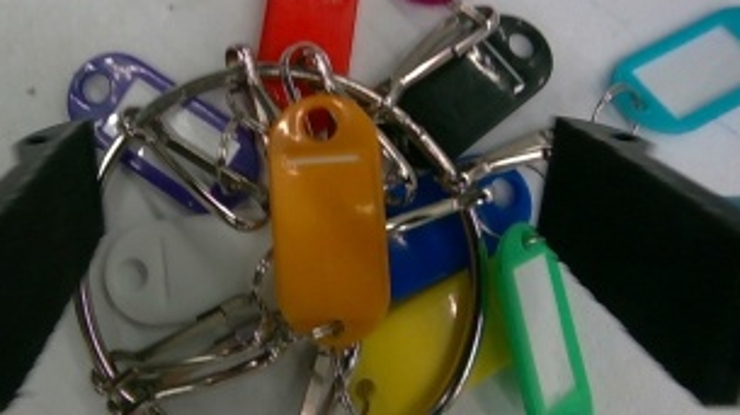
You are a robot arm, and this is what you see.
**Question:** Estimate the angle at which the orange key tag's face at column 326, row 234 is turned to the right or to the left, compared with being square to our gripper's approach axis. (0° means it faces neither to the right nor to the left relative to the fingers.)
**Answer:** 8° left.

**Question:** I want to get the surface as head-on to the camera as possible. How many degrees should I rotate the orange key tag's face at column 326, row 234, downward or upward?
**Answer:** Turn it 5° up.

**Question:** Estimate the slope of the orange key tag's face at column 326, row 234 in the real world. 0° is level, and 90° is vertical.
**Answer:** 9°.

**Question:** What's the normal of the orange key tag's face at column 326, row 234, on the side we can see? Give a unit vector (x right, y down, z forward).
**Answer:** x=0.07, y=0.03, z=-1.00

